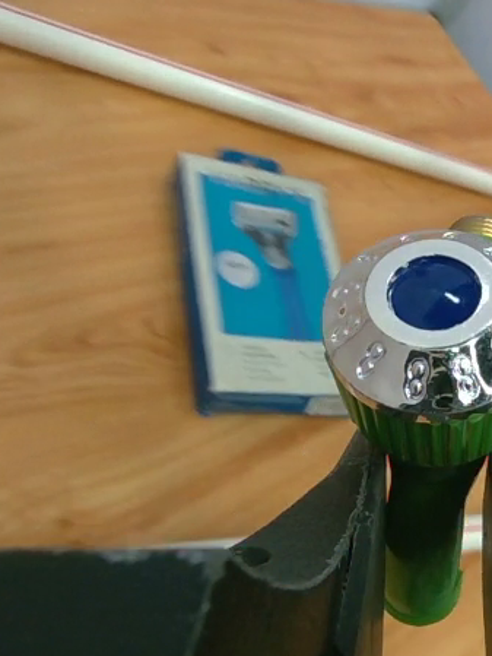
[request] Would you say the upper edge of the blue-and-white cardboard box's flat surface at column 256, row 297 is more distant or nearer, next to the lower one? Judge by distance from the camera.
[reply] more distant
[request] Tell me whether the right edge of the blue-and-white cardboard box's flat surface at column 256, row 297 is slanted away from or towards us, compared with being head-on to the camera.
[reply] away
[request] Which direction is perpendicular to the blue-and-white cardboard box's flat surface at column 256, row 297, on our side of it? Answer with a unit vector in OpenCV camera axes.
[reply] x=0.37, y=-0.52, z=-0.77
